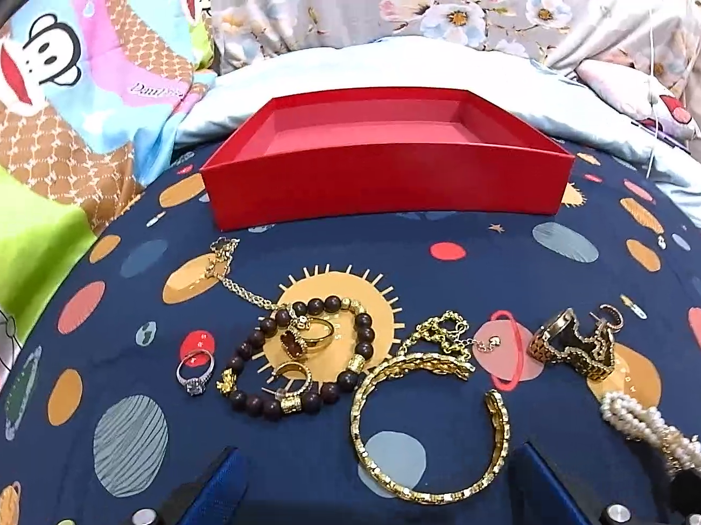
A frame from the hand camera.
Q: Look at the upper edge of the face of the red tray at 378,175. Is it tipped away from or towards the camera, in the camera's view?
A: towards the camera
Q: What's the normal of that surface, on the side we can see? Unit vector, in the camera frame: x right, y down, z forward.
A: [0.03, 0.66, -0.75]
